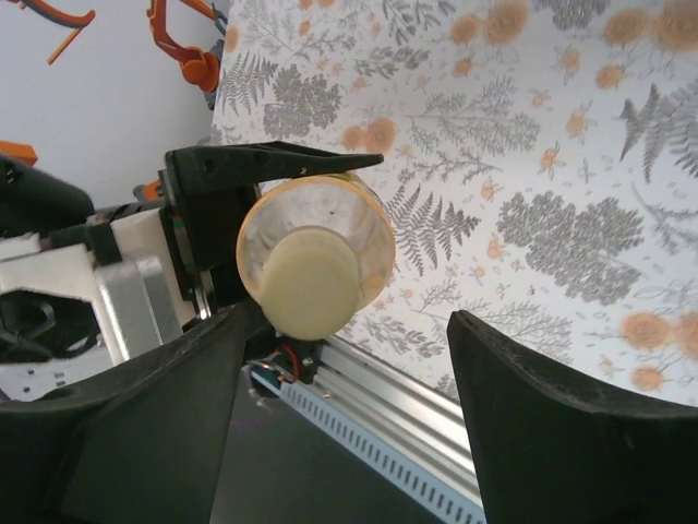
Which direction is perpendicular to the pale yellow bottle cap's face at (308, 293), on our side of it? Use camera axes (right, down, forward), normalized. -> [-0.06, 0.25, -0.97]
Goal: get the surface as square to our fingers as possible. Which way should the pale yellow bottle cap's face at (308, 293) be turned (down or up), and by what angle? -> turn it 35° down
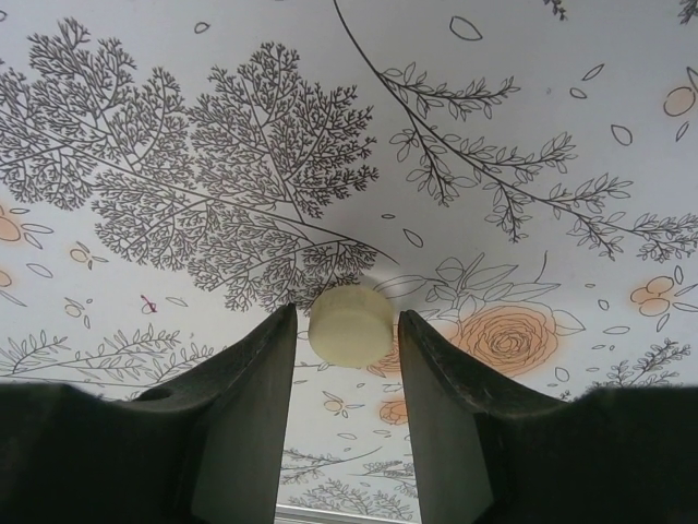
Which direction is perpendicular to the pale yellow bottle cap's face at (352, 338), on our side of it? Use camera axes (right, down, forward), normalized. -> [-0.09, 0.53, -0.84]
